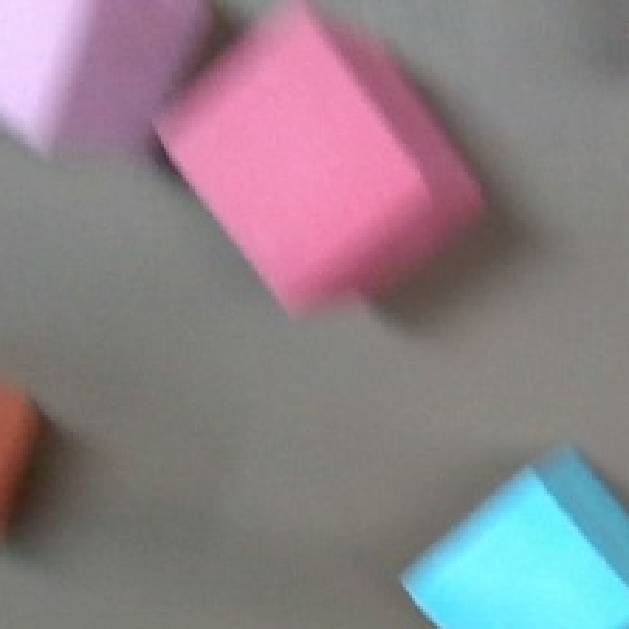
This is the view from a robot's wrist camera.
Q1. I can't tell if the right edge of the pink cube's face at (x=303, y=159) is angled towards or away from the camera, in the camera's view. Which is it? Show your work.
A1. Normal (right, down, forward): [-0.42, 0.03, -0.91]
Result: Towards the camera.

